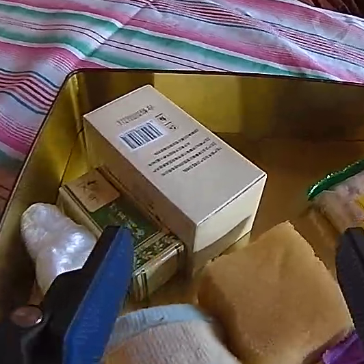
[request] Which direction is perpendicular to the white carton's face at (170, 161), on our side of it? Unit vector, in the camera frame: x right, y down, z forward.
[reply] (0.07, -0.65, -0.76)
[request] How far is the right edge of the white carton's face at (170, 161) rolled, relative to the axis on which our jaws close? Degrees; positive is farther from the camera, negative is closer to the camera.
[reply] 8
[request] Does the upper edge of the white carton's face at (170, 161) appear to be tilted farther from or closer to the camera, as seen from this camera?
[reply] farther
